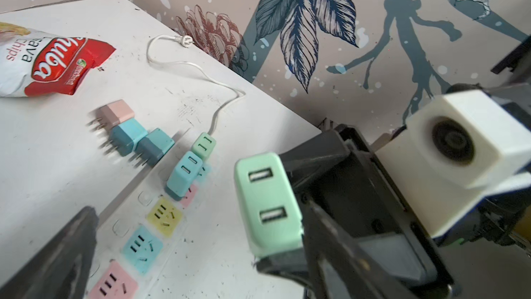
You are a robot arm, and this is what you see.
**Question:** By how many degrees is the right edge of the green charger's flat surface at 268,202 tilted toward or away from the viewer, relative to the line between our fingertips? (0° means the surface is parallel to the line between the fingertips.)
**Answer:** 11 degrees toward the viewer

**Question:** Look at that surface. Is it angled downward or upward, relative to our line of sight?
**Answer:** upward

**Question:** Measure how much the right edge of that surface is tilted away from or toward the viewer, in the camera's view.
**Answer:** 3 degrees away from the viewer

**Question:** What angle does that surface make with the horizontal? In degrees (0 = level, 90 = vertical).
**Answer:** 36 degrees

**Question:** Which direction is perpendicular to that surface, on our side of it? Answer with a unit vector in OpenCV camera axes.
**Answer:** (0.05, -0.34, -0.94)

